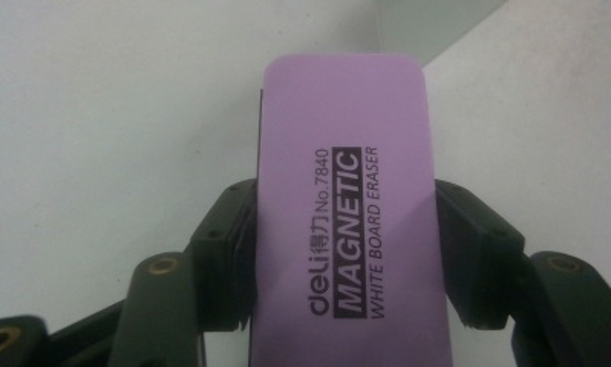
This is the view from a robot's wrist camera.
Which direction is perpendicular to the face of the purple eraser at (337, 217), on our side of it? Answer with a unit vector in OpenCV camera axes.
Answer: [0.05, -0.19, -0.98]
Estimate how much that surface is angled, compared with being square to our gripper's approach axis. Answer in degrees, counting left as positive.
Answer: -5
